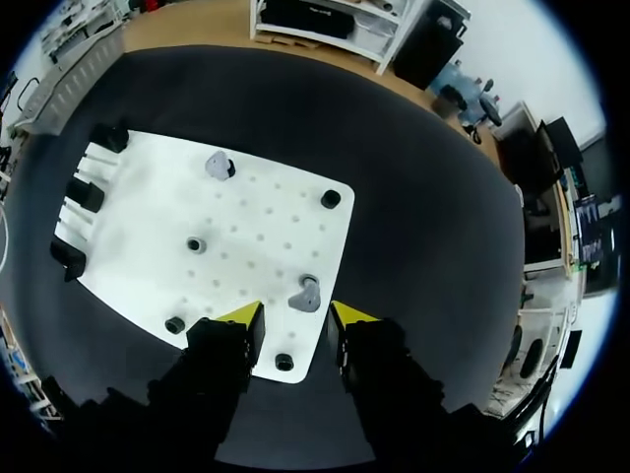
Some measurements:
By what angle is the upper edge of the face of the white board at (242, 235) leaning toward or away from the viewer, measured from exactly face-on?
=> 10° away.
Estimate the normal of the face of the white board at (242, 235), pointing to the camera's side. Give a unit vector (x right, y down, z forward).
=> x=0.22, y=-0.17, z=-0.96
